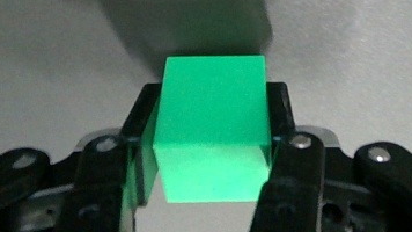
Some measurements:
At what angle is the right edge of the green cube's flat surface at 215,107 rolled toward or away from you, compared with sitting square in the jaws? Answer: 1 degree away
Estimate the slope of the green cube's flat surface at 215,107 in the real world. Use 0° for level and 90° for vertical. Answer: 89 degrees
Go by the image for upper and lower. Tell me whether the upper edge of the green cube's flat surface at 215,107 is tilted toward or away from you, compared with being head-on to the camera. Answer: Away
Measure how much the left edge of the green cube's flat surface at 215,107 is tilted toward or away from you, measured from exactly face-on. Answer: 4 degrees away
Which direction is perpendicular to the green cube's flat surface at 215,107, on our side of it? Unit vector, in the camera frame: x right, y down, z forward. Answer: (-0.07, -0.54, -0.84)
